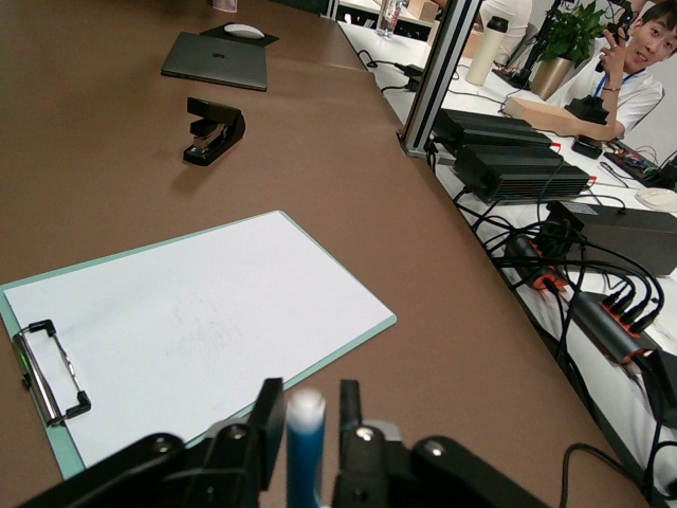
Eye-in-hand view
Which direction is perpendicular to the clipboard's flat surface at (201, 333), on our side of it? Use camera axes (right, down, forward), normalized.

(0.23, -0.76, -0.61)

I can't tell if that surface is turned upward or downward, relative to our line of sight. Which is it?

Upward

